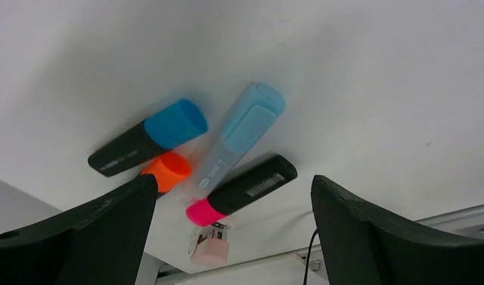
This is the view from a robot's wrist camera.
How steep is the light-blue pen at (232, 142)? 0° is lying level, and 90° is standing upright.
2 degrees

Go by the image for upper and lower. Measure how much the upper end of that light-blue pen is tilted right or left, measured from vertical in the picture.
37 degrees right

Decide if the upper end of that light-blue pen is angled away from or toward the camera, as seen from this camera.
Toward the camera

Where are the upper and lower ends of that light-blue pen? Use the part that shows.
(274, 88) and (191, 197)

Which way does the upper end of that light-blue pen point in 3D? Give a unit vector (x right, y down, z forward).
x=0.46, y=-0.57, z=-0.68

